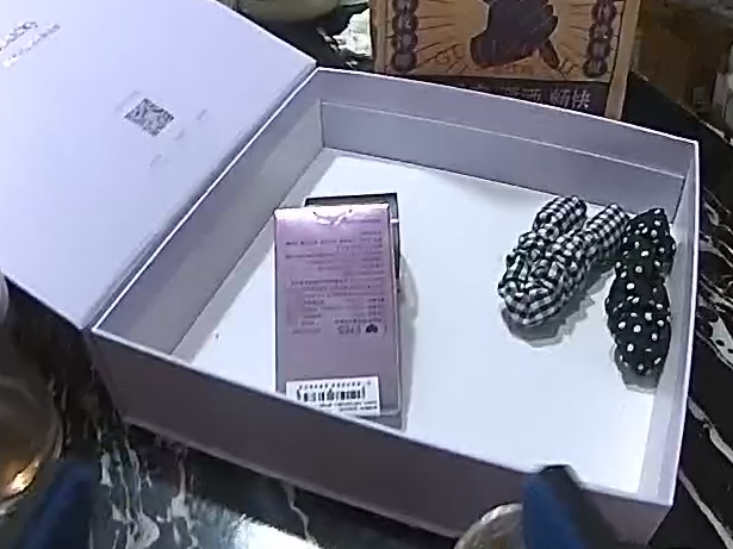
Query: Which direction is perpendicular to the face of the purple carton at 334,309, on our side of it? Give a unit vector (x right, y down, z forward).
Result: (0.00, -0.27, -0.96)
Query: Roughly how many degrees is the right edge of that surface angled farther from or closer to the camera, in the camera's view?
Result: 3 degrees closer to the camera.
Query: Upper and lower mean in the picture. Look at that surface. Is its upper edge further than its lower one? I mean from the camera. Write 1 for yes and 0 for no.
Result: 1
